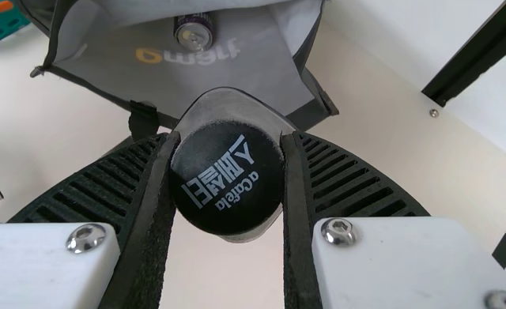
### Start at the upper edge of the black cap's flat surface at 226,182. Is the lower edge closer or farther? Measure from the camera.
Farther.

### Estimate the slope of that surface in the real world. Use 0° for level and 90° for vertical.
30°.

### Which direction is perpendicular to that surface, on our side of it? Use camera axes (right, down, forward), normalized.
(-0.01, 0.19, -0.98)

